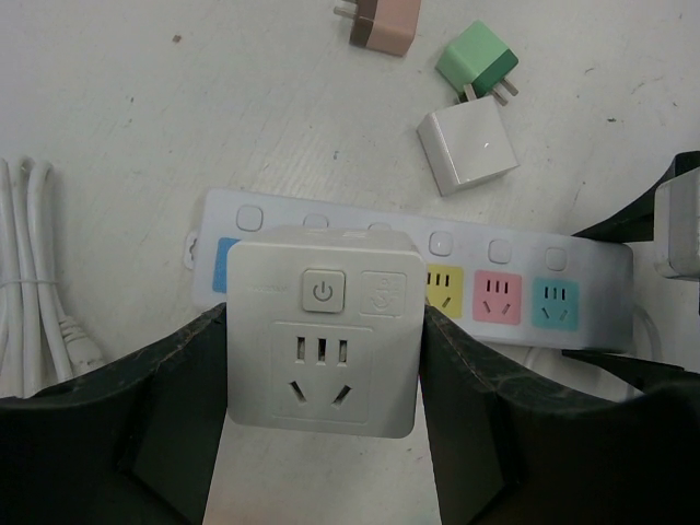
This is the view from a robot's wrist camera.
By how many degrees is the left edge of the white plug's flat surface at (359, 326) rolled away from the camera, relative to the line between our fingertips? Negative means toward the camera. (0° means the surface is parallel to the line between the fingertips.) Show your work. Normal (right, down, forward): [-0.06, 0.09, -0.99]
Line between the fingertips: [1.00, 0.00, 0.01]
Result: 4
